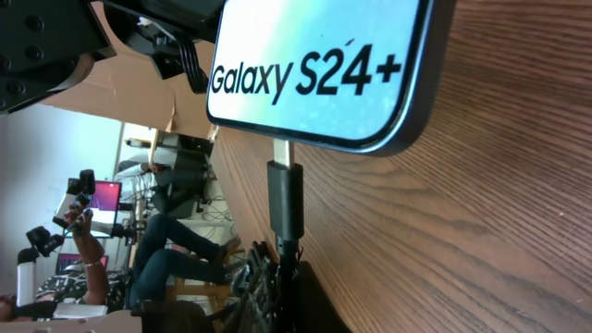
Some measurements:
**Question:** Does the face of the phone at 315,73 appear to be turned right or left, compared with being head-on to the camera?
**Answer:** Left.

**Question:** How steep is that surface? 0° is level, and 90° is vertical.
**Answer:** 12°.

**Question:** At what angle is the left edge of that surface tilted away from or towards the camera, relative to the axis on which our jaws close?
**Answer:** 48° away.

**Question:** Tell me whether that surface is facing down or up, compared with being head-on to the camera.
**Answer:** Up.

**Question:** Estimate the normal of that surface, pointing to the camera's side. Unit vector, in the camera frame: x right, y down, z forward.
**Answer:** [-0.74, -0.08, -0.67]

